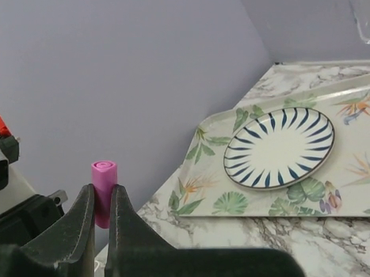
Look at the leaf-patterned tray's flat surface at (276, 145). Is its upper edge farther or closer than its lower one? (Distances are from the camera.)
Farther

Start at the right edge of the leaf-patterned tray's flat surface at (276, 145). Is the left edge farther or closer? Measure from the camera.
Farther

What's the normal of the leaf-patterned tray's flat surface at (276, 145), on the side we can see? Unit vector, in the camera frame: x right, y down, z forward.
(-0.55, -0.60, -0.58)

